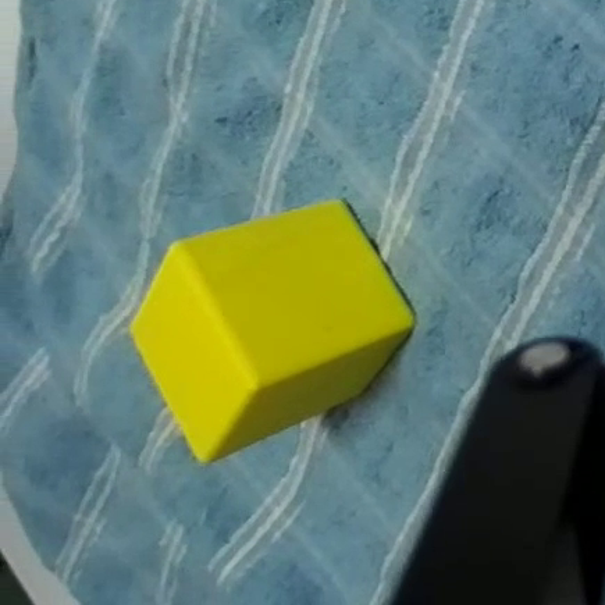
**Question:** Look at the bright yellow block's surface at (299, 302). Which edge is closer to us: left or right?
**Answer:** Left

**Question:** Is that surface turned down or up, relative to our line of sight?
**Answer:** Up

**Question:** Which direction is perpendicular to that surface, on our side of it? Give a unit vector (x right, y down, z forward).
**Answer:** [0.27, -0.47, -0.84]

